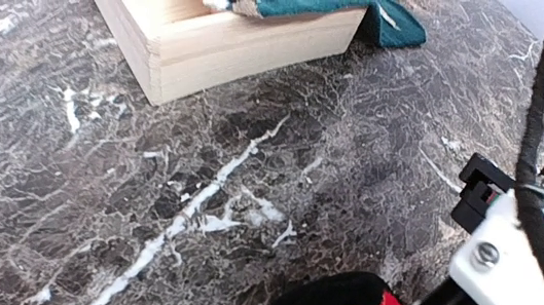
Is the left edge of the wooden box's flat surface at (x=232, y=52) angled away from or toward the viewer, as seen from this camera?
Toward
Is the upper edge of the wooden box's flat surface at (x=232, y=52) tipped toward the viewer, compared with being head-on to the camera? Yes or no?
Yes
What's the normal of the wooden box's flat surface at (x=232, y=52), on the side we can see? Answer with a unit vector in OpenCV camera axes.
[0.52, 0.76, -0.38]
